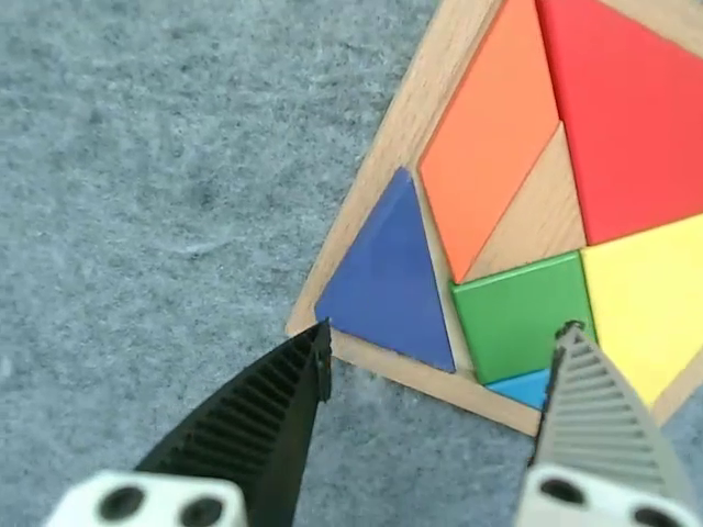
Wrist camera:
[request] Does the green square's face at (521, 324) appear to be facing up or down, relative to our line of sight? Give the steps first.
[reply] Normal (right, down, forward): x=-0.04, y=0.41, z=-0.91
Result: down
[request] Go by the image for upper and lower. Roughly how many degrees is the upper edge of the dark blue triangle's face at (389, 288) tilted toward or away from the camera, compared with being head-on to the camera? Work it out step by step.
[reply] Normal (right, down, forward): x=-0.01, y=0.38, z=-0.92
Result: toward by 25 degrees
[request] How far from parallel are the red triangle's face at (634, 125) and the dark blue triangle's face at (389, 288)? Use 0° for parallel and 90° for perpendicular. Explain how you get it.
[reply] Normal (right, down, forward): x=-0.03, y=0.35, z=-0.94
Other normal: x=-0.01, y=0.38, z=-0.92
Result: 2 degrees
